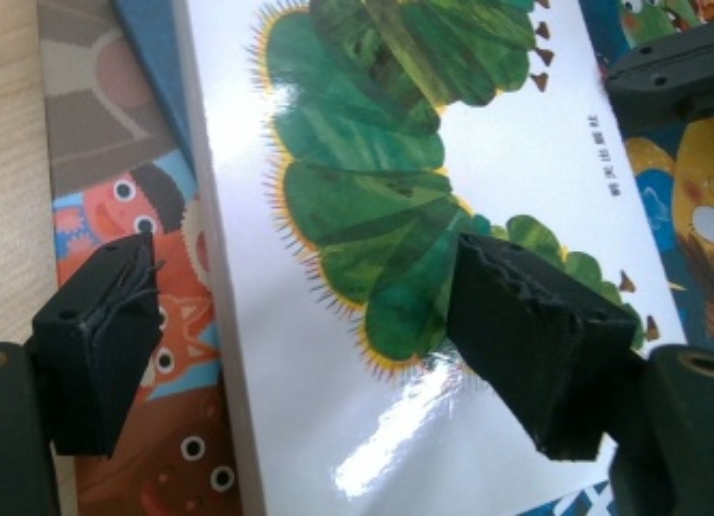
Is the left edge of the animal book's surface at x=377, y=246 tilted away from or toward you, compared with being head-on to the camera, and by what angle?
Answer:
Toward me by 31 degrees
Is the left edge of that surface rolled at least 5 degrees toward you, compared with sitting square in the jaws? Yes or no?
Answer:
Yes
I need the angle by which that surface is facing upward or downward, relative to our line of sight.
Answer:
Upward by 14 degrees
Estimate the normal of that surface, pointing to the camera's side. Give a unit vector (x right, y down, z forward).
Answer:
(0.46, -0.19, -0.87)
